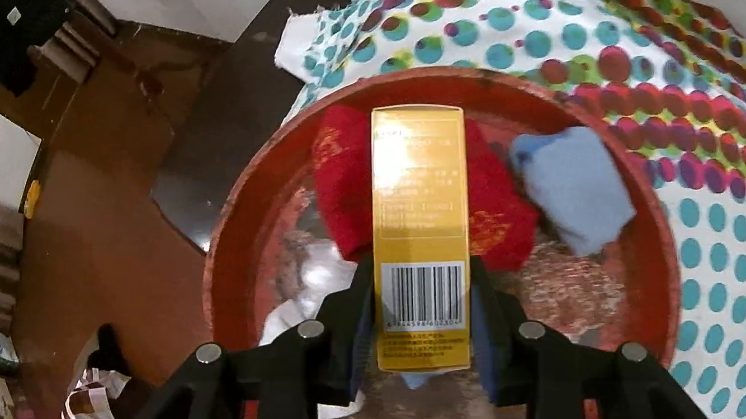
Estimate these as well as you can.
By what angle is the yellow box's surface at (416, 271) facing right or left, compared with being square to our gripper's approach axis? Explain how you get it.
Normal (right, down, forward): (-0.03, -0.18, -0.98)
Fingers: (0.12, -0.36, 0.92)
Result: 6° right
